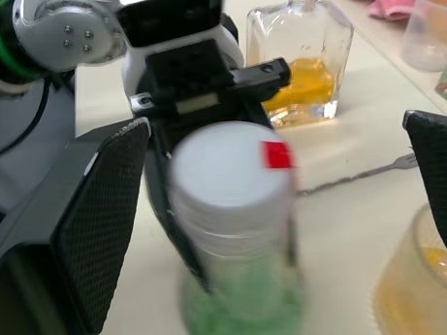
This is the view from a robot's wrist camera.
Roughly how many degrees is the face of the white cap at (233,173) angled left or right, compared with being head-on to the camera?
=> left by 6°
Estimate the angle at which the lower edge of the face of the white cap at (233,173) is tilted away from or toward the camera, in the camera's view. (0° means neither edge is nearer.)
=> toward by 37°
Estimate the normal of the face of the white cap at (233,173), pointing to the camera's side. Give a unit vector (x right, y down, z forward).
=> x=-0.09, y=-0.62, z=-0.78
